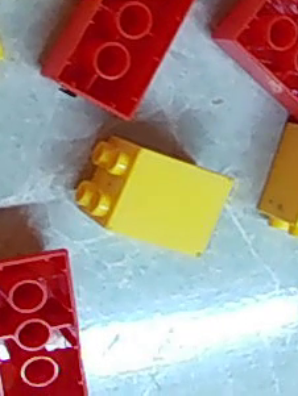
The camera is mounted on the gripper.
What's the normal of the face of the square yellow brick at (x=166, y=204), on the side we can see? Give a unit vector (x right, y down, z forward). [0.35, 0.22, -0.91]
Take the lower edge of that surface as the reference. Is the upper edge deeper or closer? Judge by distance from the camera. closer
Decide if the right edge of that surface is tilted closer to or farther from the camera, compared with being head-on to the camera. farther from the camera
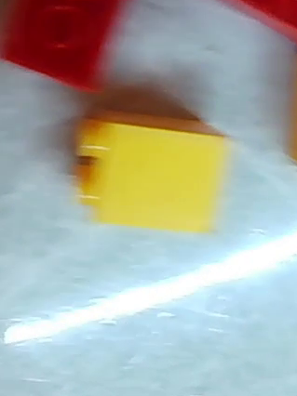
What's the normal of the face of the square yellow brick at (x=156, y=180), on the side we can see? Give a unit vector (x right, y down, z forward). [0.13, 0.29, -0.95]
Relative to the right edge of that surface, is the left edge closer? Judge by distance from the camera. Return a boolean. true
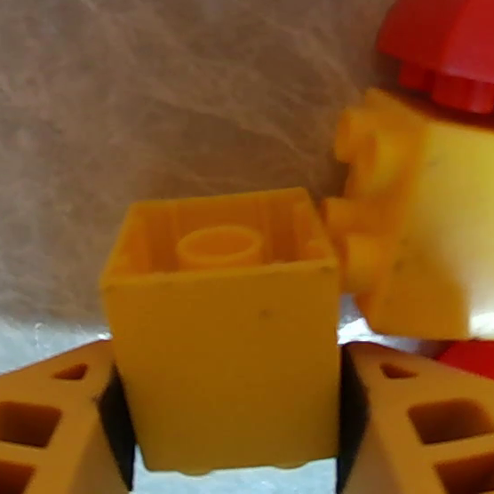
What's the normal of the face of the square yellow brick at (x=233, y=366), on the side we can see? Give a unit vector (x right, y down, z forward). [0.05, 0.37, -0.93]
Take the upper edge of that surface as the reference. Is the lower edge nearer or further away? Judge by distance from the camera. further away
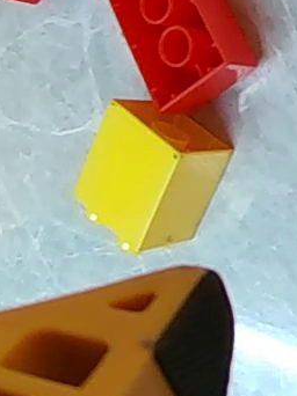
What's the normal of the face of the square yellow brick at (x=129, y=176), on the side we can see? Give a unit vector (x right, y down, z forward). [-0.65, 0.10, -0.76]
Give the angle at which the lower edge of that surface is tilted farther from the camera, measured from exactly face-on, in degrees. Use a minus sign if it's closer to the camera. 5
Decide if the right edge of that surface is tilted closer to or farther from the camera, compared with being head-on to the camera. closer to the camera
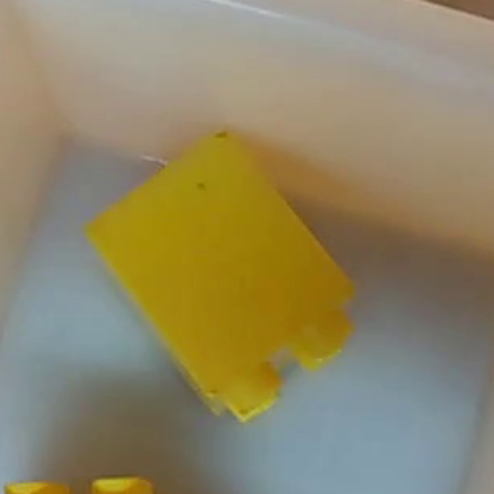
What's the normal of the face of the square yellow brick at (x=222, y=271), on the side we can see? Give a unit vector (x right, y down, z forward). [0.00, -0.21, -0.98]
